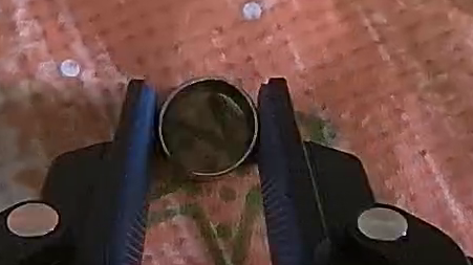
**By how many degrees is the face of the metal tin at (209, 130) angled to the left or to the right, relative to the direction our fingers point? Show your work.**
Normal (right, down, forward): (0.07, -0.13, -0.99)
Fingers: (-0.05, -0.53, 0.85)
Result: 0 deg

